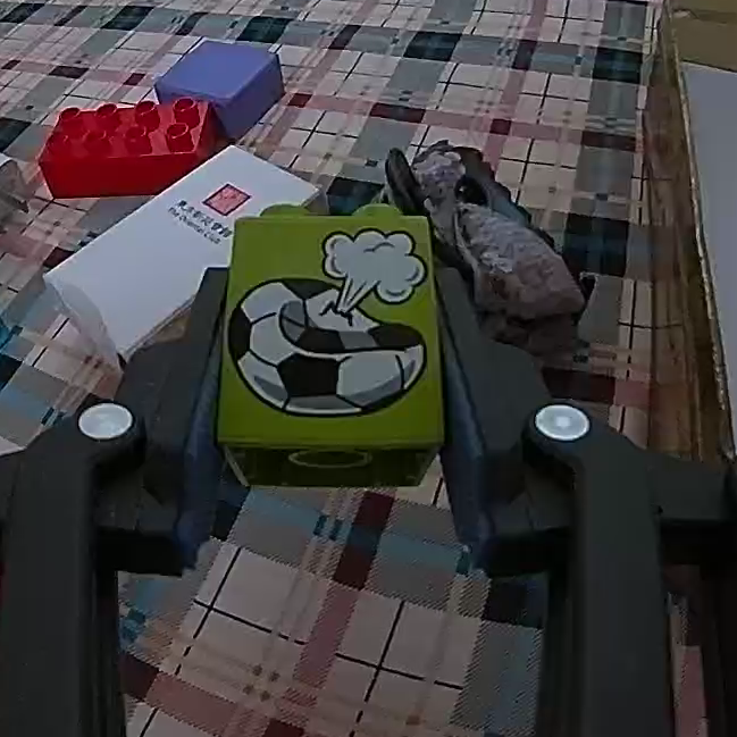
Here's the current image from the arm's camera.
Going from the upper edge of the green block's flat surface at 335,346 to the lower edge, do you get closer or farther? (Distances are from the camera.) Closer
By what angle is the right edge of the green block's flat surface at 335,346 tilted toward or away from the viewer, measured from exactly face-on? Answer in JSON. {"direction": "none", "degrees": 0}
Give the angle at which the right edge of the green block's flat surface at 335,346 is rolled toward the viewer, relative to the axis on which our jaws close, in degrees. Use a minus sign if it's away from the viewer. 1
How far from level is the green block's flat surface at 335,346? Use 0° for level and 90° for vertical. 12°
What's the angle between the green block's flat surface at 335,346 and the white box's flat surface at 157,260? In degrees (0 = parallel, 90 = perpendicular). 12°
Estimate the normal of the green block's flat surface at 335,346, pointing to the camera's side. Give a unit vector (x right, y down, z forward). [0.04, -0.38, -0.92]
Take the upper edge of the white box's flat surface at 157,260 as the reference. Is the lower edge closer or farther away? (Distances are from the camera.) Closer
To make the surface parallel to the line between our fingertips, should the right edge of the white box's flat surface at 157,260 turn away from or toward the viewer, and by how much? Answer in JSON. {"turn": "away", "degrees": 4}
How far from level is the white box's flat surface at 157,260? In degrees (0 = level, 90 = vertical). 2°
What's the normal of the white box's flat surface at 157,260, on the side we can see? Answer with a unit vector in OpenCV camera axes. [-0.03, -0.56, -0.83]
